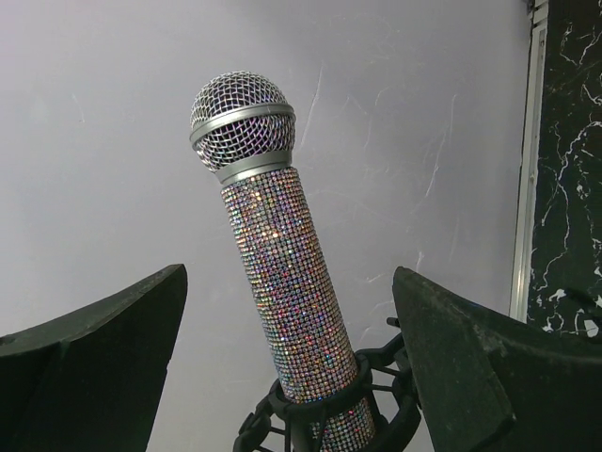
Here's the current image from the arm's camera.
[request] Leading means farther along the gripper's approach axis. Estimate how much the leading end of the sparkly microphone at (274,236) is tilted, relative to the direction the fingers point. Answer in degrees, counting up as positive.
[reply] 44
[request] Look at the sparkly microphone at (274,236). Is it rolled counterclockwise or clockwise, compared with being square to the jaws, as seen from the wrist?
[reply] Counterclockwise.
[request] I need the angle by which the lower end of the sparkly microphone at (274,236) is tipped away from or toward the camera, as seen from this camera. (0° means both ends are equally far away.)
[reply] Away by 5°.
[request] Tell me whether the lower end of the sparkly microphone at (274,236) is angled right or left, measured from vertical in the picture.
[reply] Right.
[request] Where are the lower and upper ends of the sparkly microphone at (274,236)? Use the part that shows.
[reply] (325,399) and (225,74)
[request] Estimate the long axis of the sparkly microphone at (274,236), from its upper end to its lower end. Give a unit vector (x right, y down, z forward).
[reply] [0.29, 0.95, 0.07]
